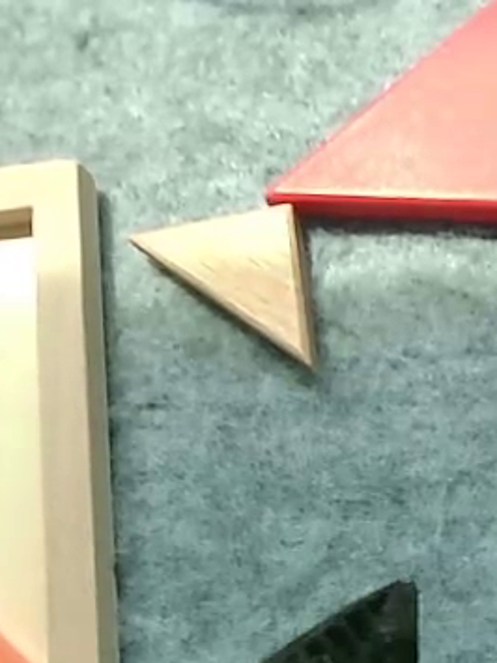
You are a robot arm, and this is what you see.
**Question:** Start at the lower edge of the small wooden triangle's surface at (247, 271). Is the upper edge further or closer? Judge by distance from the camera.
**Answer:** further

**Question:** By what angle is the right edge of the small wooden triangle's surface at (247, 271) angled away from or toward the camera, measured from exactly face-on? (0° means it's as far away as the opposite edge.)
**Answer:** toward by 21°

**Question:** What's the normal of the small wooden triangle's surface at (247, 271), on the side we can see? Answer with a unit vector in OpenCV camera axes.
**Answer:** [-0.33, -0.31, -0.89]

